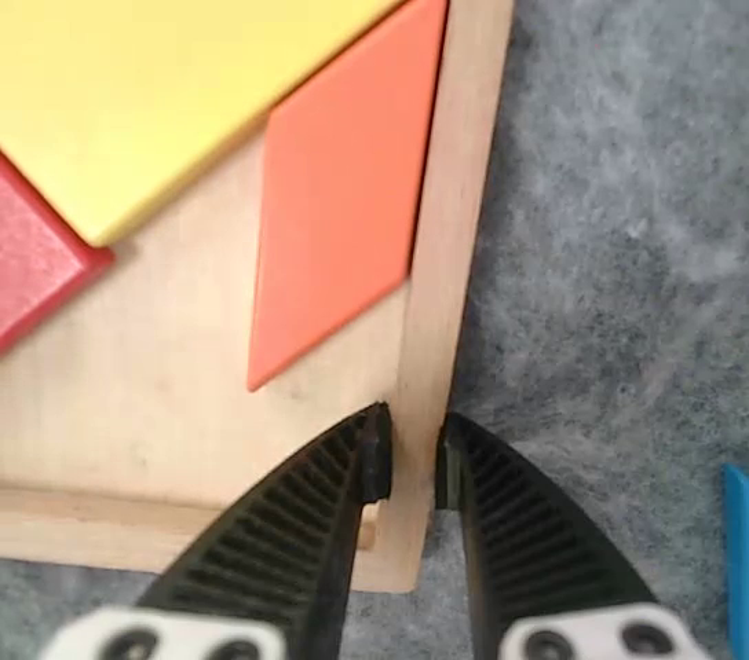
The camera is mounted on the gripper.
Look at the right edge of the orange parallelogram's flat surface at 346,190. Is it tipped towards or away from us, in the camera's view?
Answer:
Towards us
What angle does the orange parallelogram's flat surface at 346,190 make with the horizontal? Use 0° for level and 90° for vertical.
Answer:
2 degrees
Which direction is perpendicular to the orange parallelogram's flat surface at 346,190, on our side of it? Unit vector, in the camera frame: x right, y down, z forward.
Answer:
[-0.11, 0.27, -0.96]
